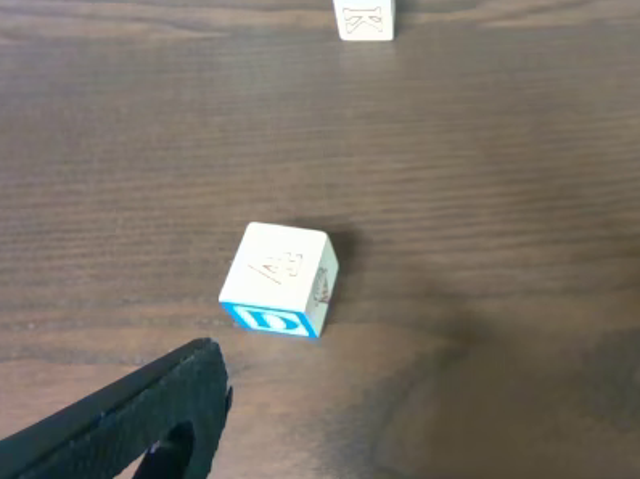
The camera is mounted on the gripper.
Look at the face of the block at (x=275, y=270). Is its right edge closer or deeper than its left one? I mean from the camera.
Closer
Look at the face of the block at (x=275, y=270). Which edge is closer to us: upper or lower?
The lower edge
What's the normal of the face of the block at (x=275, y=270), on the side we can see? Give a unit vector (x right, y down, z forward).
(-0.20, -0.44, -0.88)
